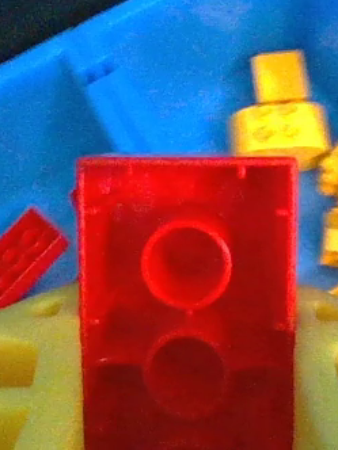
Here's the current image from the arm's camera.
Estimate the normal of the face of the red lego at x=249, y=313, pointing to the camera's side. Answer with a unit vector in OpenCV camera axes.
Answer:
x=-0.10, y=0.04, z=-0.99
